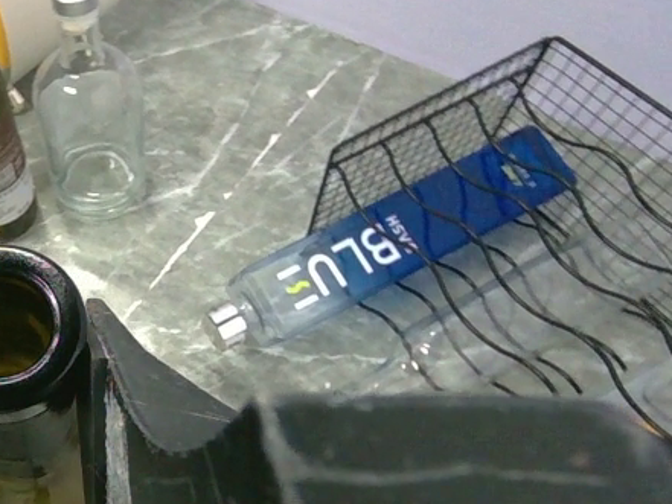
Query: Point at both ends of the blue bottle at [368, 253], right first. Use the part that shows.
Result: [557, 151] and [212, 338]
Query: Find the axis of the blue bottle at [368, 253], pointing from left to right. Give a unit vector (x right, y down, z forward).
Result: [0.76, -0.44, 0.48]
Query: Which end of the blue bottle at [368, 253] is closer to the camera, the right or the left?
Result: the left end
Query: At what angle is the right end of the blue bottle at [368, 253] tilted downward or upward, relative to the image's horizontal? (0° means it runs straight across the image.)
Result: upward by 28 deg
